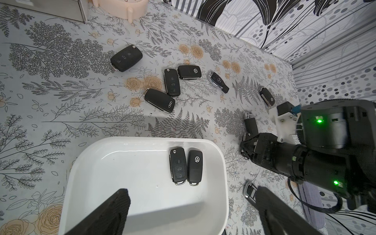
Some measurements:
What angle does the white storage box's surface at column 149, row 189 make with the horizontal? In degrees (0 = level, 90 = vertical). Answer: 1 deg
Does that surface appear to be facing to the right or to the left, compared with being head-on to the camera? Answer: right
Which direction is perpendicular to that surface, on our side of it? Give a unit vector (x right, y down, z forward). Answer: x=0.41, y=-0.25, z=-0.88
